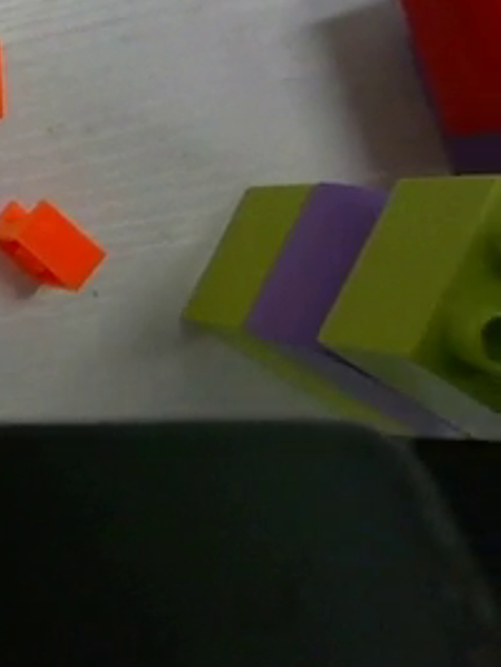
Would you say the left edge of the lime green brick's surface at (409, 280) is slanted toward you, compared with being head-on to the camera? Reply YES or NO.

NO

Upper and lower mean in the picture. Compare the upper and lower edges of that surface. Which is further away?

upper

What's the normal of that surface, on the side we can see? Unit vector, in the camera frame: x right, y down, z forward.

[-0.67, -0.45, -0.59]

